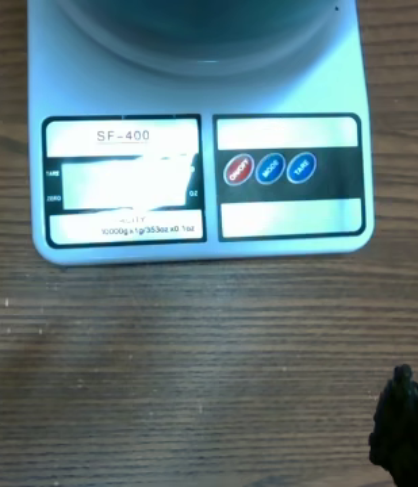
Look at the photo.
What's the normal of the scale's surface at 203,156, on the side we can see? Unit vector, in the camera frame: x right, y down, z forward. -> (0.17, -0.03, -0.99)
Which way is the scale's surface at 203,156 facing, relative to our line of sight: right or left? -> Right.
